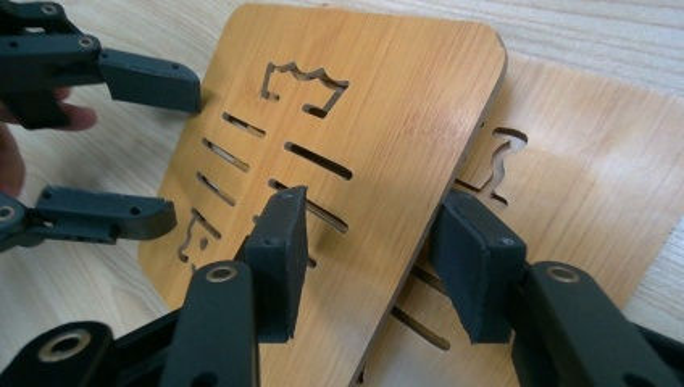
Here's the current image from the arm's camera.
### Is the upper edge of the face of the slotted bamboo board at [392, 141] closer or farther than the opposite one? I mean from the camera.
farther

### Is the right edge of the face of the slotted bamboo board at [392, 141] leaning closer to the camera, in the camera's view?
yes

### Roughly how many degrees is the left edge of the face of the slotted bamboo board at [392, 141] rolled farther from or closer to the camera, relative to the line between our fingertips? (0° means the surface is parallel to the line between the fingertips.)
farther from the camera by 34 degrees

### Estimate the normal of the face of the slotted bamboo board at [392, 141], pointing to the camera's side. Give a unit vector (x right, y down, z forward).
x=-0.55, y=-0.17, z=-0.82

